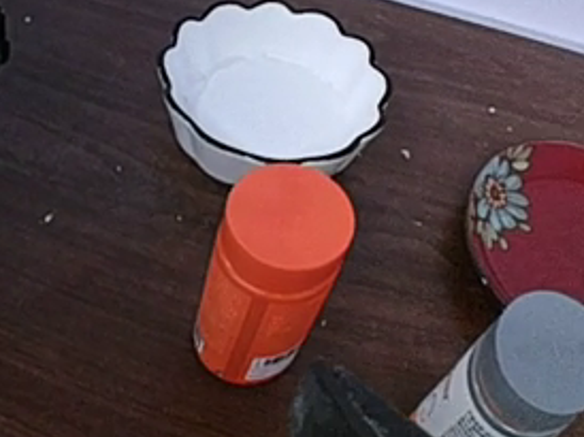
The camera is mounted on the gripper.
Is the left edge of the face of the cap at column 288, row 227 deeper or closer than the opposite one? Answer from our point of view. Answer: Closer.
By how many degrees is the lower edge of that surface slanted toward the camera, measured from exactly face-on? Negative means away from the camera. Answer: 36
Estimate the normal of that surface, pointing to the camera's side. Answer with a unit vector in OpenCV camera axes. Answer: x=0.20, y=-0.58, z=-0.79
